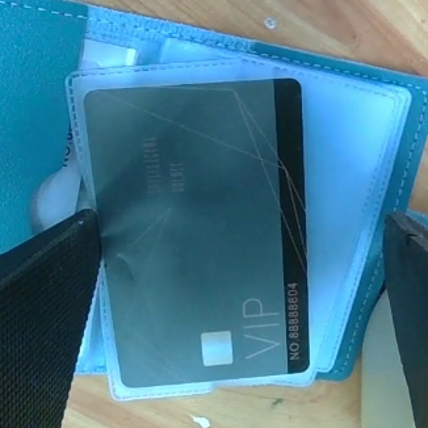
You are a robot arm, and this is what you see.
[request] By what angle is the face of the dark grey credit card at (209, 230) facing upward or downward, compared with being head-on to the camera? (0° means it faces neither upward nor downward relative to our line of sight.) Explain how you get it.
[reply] Normal (right, down, forward): (0.07, 0.36, -0.93)
Result: 23 degrees downward
